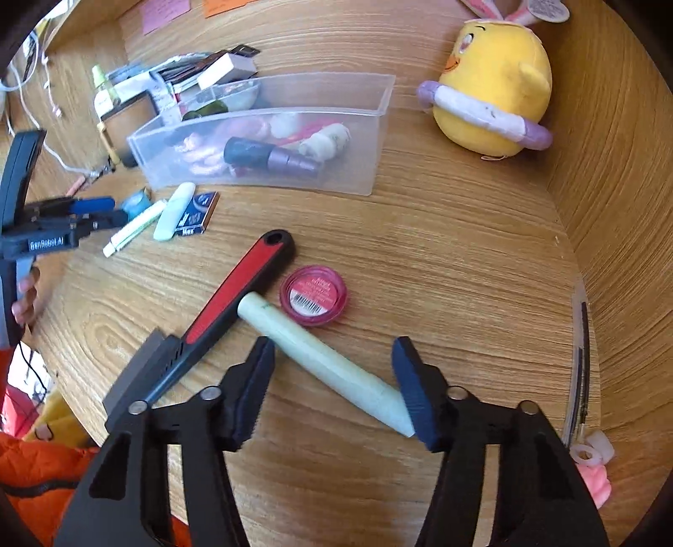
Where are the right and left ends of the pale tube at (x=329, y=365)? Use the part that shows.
(x=419, y=426) and (x=243, y=298)
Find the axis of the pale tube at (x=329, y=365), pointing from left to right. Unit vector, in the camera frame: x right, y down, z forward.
x=0.79, y=0.47, z=-0.38
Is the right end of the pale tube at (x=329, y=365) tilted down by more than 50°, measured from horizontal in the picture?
No.
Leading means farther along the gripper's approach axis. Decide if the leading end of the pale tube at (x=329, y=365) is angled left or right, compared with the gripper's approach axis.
Left.
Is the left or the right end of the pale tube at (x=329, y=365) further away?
Left.
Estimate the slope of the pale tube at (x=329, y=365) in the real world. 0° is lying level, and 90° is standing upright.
1°.
